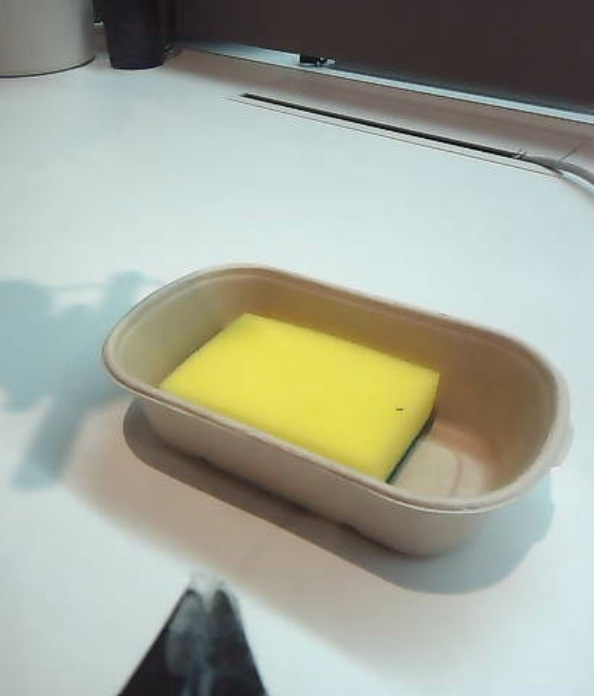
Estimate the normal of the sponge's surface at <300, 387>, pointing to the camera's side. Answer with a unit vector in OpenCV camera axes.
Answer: (0.02, -0.81, -0.58)
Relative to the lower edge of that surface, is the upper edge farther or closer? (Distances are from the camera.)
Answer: Farther
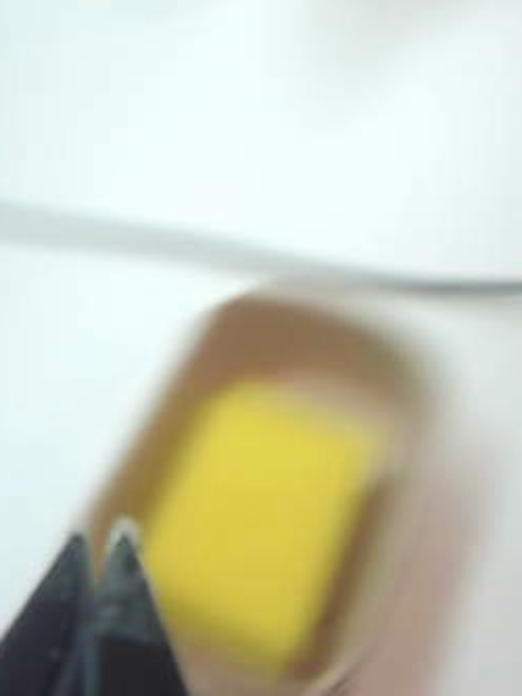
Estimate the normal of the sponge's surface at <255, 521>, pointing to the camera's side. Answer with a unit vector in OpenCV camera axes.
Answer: (0.03, -0.62, -0.78)
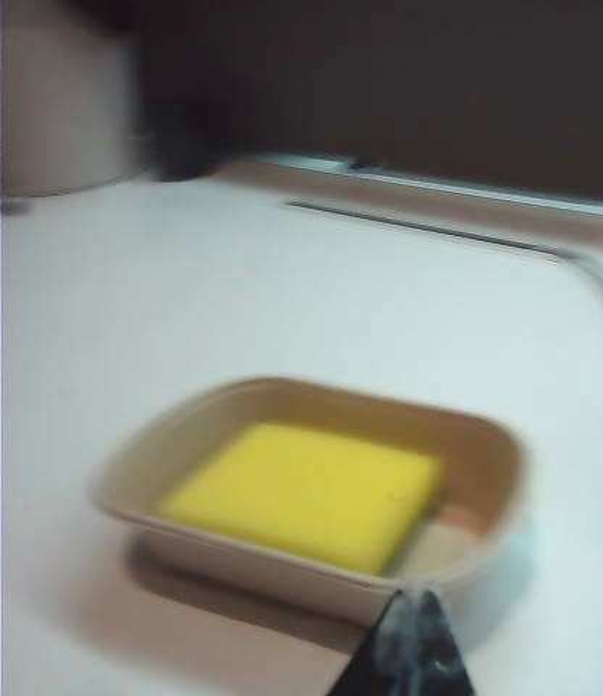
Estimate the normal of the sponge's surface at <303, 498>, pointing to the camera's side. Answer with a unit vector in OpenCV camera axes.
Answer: (-0.11, -0.88, -0.46)
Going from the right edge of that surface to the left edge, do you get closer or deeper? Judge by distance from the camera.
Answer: Deeper
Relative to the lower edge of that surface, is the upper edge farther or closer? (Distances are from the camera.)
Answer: Farther
